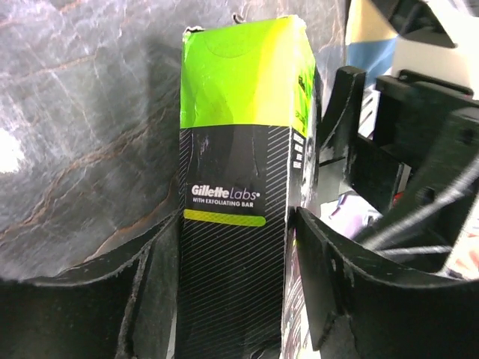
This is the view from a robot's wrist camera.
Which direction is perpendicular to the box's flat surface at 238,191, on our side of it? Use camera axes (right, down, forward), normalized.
(-0.27, 0.00, -0.96)

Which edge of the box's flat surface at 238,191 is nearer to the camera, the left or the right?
Right

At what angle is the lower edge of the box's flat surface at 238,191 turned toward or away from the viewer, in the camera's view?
2° away

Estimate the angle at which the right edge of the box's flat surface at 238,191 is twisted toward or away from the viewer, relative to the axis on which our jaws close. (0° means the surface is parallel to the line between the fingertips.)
14° toward

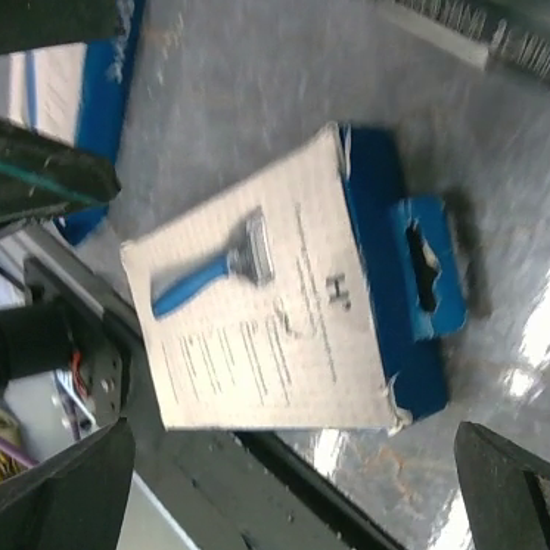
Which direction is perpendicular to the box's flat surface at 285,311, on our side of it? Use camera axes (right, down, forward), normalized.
(-0.76, 0.13, -0.64)

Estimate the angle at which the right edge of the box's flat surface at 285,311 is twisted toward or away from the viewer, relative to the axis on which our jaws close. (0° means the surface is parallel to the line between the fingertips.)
47° toward

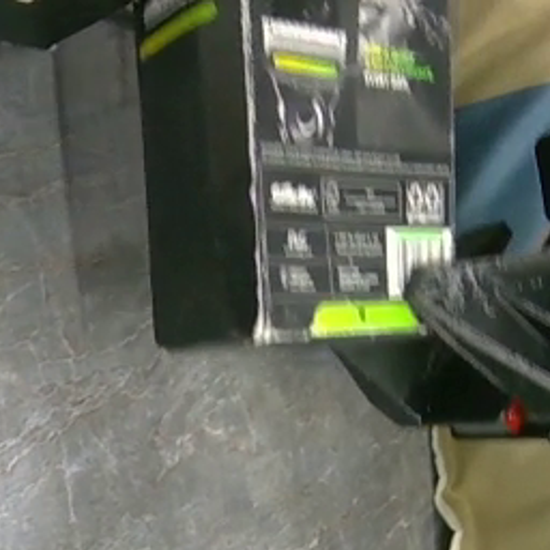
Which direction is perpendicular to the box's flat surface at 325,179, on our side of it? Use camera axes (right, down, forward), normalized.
(0.68, -0.12, -0.72)

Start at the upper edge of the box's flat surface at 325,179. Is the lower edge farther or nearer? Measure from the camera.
Nearer

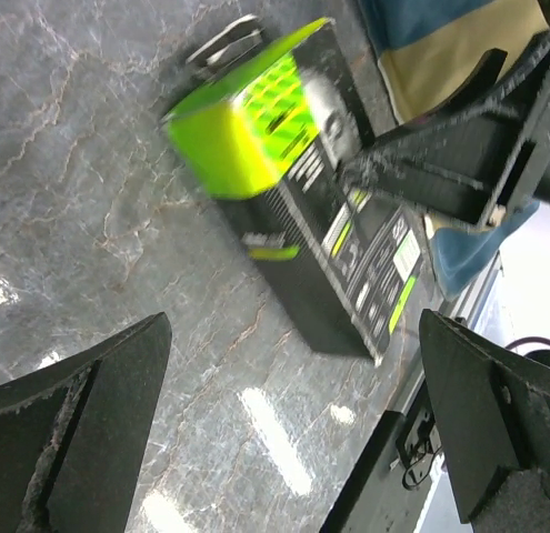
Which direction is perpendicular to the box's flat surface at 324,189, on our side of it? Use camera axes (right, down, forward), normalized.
(0.73, 0.03, -0.69)

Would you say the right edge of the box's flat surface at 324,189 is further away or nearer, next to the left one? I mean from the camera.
Further away

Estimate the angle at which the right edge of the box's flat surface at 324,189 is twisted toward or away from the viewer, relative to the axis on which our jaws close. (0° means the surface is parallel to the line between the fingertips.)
50° away

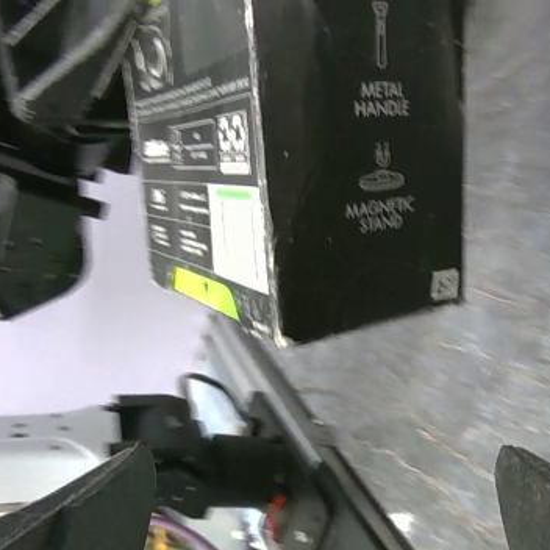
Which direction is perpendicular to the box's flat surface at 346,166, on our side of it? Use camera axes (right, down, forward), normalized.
(0.34, 0.14, -0.93)

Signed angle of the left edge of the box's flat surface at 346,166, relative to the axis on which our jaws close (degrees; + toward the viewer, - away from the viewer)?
25

